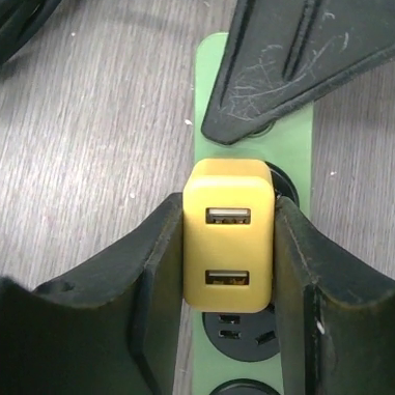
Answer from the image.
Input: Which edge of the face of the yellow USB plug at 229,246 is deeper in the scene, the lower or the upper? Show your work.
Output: Normal (right, down, forward): (-0.10, 0.24, -0.97)
Result: lower
